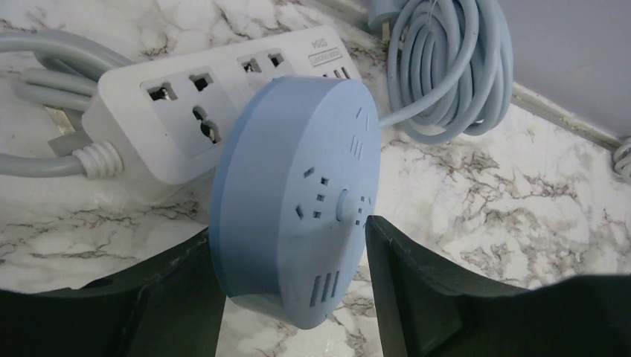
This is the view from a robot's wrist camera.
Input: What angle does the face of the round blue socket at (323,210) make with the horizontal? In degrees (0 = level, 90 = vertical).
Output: 38 deg
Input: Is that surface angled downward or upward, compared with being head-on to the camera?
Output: Downward
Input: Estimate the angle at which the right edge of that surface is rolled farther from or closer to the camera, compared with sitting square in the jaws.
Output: 60 deg farther from the camera
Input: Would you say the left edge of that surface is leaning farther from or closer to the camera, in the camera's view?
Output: Closer to the camera
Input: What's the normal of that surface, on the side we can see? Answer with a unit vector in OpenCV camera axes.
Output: (0.87, 0.13, -0.48)
